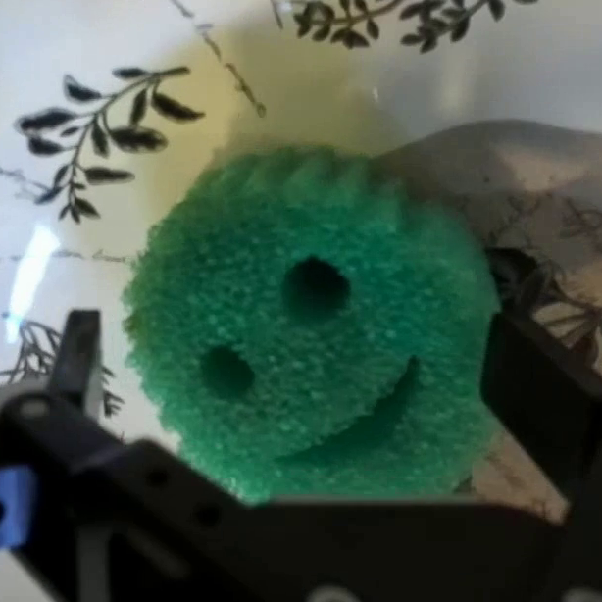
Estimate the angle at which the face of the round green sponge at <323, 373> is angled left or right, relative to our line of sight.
Left by 11 degrees
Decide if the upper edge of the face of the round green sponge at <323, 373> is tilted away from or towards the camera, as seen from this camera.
Towards
